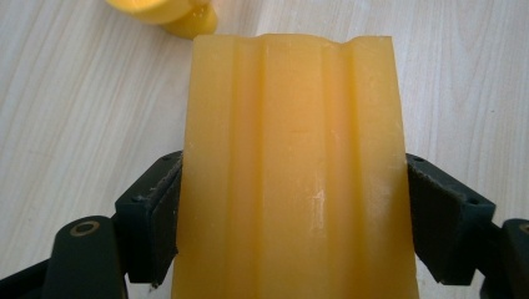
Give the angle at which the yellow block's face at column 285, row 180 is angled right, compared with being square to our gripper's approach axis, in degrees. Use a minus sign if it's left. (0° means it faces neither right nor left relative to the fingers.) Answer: -1
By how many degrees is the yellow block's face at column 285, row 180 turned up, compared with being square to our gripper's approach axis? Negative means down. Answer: 28
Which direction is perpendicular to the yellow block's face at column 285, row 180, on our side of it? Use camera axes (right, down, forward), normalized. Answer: [-0.02, -0.19, -0.98]
